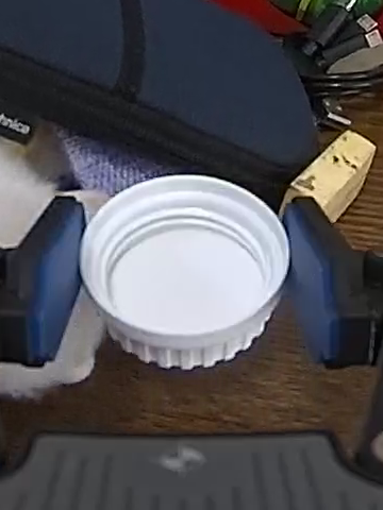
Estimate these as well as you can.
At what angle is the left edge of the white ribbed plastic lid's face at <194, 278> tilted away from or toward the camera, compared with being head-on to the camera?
Away from the camera by 3 deg.
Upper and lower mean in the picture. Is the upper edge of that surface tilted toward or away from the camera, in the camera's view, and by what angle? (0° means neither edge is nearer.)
Away from the camera by 31 deg.
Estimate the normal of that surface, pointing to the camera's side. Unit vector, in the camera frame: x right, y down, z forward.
[-0.04, -0.54, -0.84]
